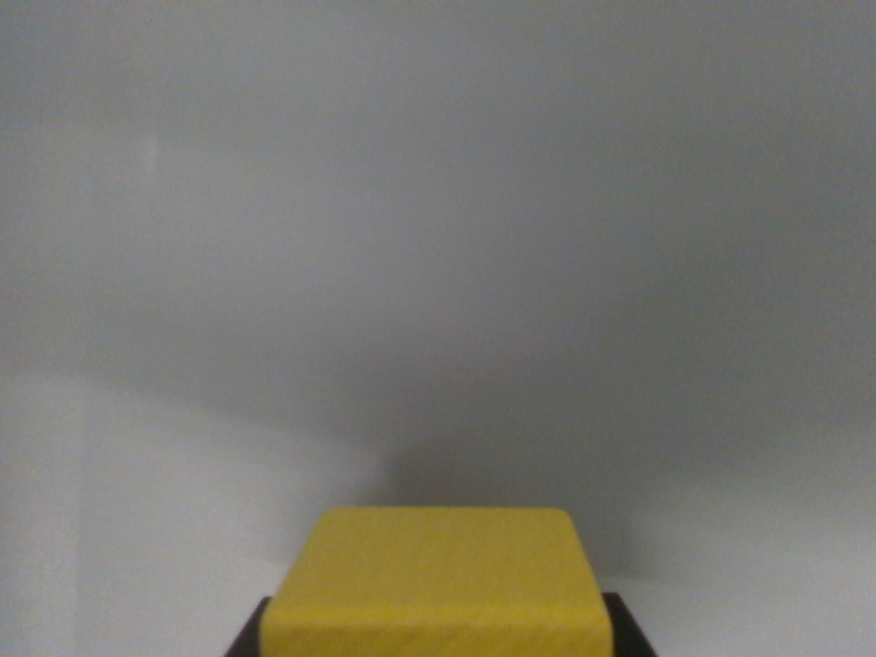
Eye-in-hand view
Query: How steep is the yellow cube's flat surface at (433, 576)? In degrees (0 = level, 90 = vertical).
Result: 83 degrees
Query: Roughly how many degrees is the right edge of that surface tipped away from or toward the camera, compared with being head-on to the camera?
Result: 0 degrees
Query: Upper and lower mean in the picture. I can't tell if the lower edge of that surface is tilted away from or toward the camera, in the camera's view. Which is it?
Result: Toward
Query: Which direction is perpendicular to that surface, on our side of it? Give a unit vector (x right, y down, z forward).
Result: [0.00, -0.97, -0.23]
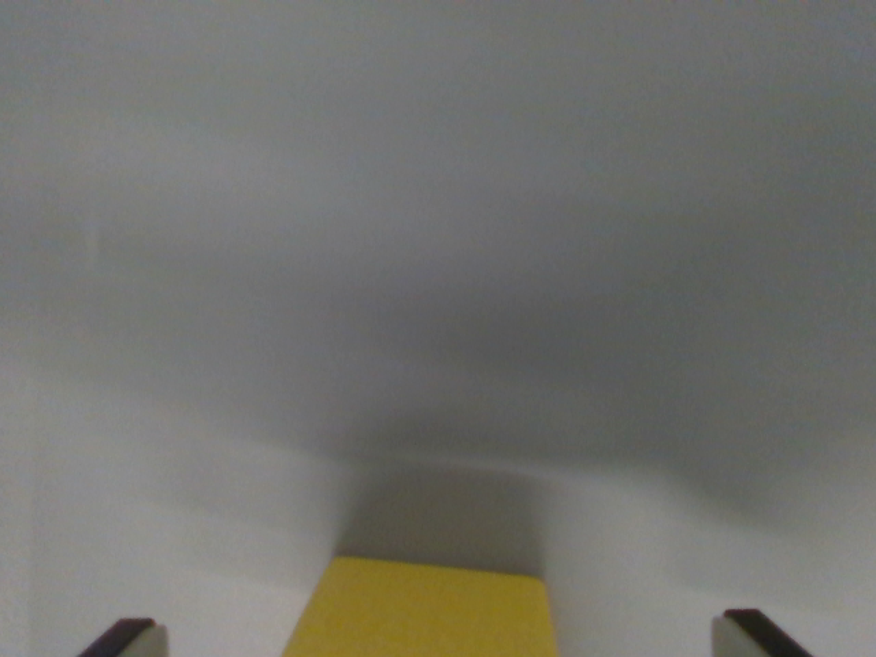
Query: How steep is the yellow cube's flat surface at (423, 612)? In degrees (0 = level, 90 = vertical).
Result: 88 degrees
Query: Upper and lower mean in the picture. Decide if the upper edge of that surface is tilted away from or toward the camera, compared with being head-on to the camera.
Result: Away
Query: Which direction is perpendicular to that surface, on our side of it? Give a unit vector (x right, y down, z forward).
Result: [0.08, -0.99, -0.13]
